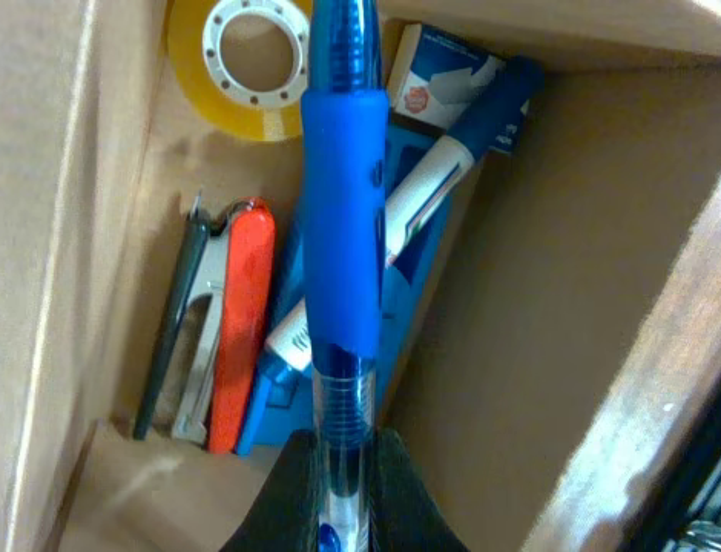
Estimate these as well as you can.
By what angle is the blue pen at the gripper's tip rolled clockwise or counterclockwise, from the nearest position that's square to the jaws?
0°
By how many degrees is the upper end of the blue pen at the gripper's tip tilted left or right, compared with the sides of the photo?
0°
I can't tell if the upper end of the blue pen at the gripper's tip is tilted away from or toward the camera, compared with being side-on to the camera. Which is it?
toward the camera
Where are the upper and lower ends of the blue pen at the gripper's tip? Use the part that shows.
(344, 0) and (343, 551)
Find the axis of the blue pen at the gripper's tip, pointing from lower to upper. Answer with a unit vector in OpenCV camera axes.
[0.01, -0.94, -0.35]
